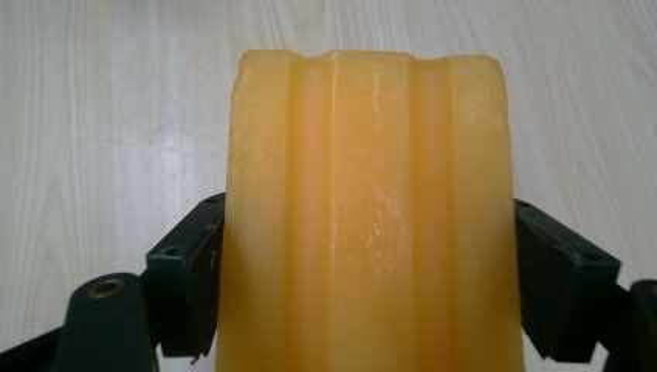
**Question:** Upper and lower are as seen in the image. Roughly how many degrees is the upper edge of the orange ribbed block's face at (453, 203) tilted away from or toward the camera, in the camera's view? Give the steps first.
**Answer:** Normal (right, down, forward): [0.00, -0.12, -0.99]
Result: 4 degrees away

